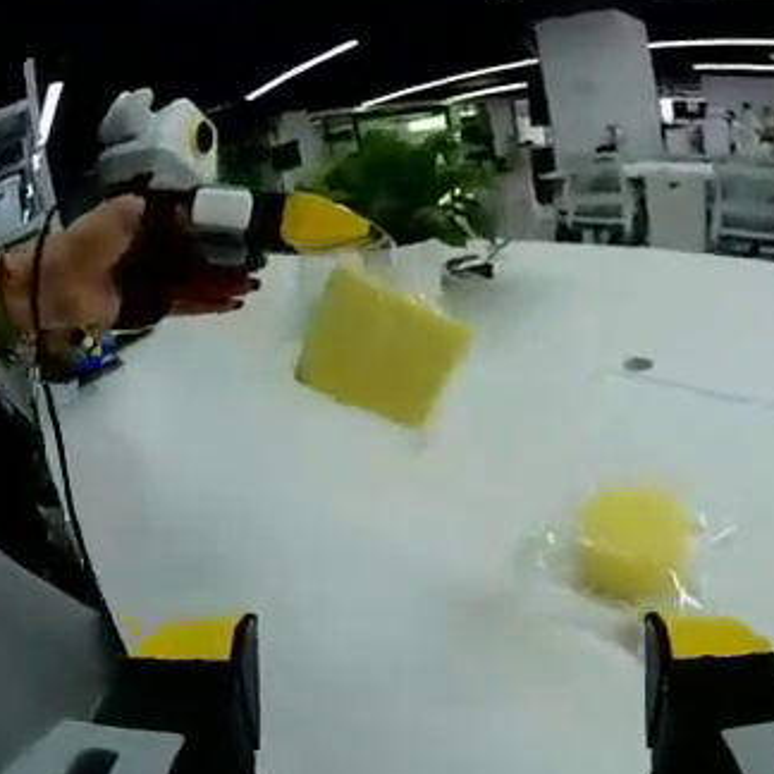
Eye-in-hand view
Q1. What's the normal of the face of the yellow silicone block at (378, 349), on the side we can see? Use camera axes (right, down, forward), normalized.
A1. [-0.11, -0.02, -0.99]

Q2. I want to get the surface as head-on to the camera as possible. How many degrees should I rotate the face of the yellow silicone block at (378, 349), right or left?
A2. turn it right by 8 degrees

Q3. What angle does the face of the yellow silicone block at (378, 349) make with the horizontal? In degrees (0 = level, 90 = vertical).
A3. 62 degrees

